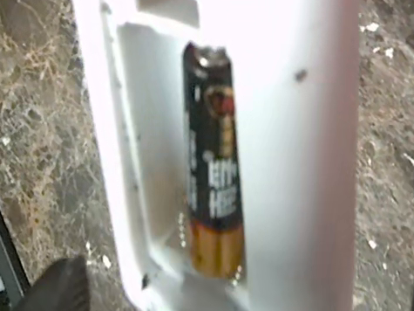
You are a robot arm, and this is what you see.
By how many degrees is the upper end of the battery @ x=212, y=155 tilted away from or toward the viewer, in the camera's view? toward the viewer by 40 degrees
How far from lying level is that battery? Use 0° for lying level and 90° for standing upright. 31 degrees
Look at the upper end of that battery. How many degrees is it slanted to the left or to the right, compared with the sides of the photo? to the left by 2 degrees
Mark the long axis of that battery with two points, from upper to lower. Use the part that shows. x=208, y=42 and x=217, y=280
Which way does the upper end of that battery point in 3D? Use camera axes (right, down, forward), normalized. (-0.05, -0.78, -0.62)
